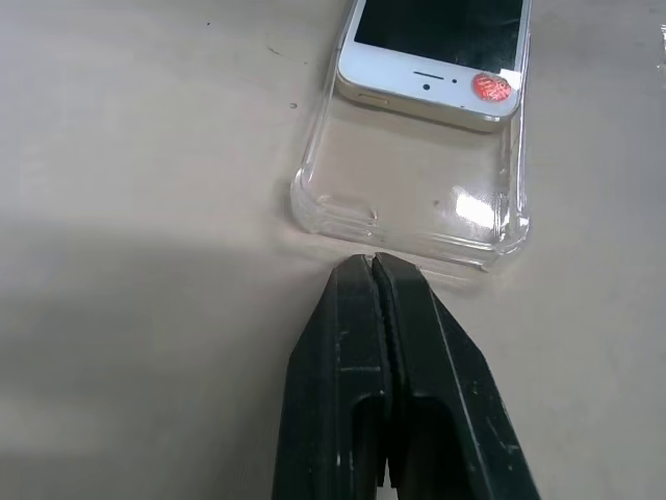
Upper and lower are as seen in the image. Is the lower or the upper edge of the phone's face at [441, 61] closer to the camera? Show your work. Normal (right, down, forward): x=0.05, y=-0.38, z=-0.92
Result: Lower.
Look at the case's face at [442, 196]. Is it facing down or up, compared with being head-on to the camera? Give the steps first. Normal (right, down, forward): x=0.04, y=-0.39, z=-0.92
Result: Up.
